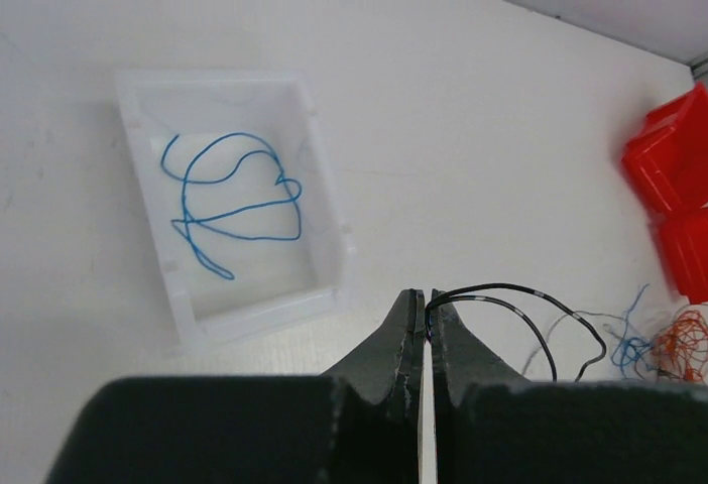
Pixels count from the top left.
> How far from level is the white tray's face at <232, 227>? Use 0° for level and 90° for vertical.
0°.
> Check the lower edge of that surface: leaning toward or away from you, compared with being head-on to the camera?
Toward me.
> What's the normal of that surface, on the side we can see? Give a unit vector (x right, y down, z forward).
[0.33, -0.21, -0.92]
